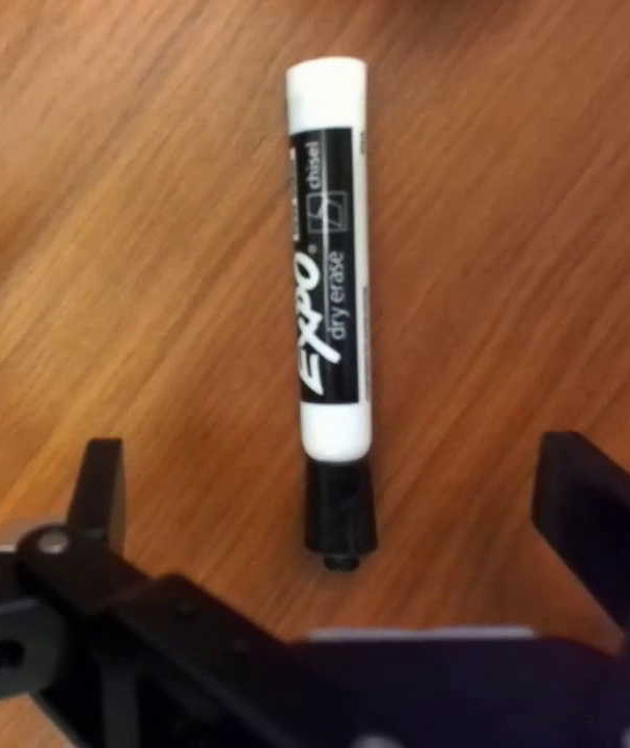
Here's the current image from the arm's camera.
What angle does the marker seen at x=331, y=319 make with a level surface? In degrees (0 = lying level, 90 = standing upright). 5°
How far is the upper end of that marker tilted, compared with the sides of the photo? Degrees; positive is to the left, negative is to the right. 2
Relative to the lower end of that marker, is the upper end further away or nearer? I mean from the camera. nearer
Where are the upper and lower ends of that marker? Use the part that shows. x=325, y=57 and x=338, y=569
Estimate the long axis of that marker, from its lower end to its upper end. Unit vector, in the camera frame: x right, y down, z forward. (-0.03, -0.98, -0.20)
